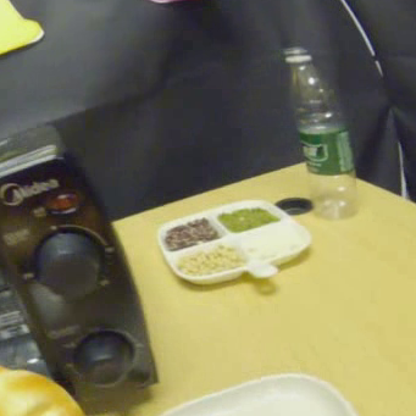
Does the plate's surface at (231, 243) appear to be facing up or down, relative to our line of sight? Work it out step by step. Normal (right, down, forward): x=-0.19, y=-0.88, z=-0.43
Result: up
